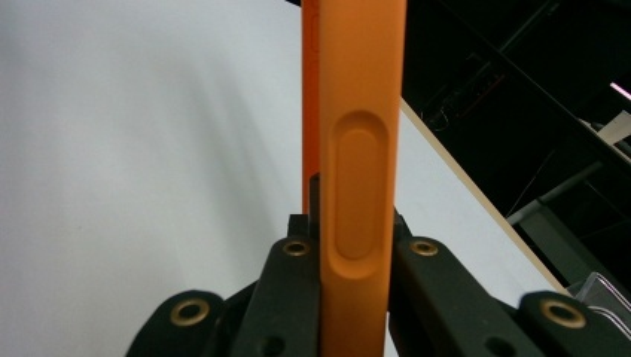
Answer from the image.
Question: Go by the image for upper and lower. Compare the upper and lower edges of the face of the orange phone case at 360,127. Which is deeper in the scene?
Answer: The lower edge.

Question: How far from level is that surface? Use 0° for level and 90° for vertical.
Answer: 71 degrees.

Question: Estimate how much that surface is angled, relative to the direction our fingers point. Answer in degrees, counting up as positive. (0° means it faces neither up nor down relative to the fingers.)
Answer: 0

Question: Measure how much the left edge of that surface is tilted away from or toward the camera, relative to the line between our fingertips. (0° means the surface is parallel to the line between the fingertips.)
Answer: 4 degrees away from the camera.

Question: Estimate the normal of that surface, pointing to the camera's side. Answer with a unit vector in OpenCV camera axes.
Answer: (-0.07, 0.31, -0.95)

